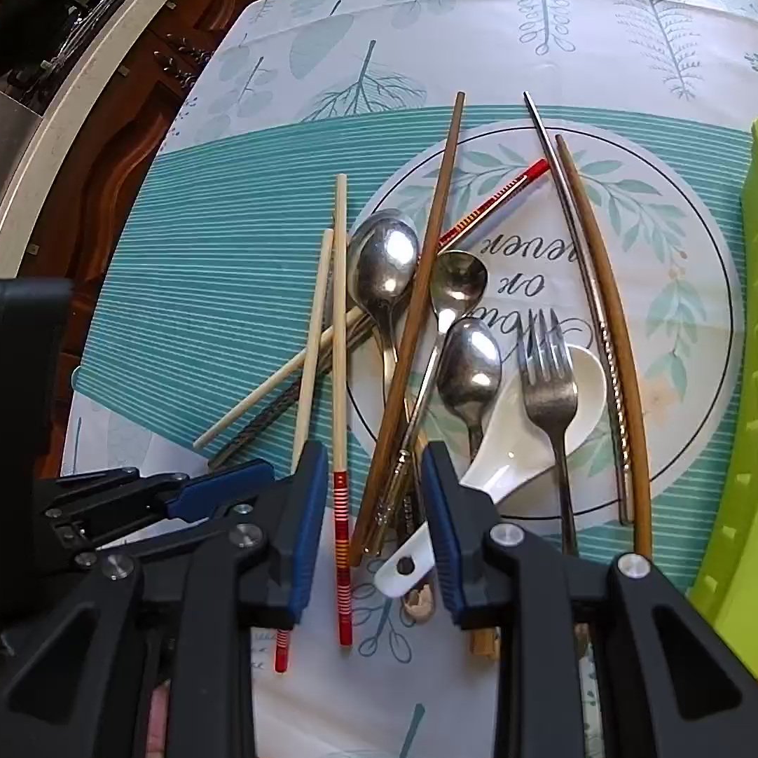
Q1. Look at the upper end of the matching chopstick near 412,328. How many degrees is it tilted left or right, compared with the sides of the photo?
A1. Right by 12 degrees.

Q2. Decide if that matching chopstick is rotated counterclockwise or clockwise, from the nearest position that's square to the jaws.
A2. Clockwise.

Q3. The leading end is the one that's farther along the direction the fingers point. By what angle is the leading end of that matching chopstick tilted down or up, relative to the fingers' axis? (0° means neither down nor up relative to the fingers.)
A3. Up by 67 degrees.

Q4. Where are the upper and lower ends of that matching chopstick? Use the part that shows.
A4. 460,92 and 356,564

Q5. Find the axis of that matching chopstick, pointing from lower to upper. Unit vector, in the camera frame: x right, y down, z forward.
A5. [0.23, -0.97, 0.06]

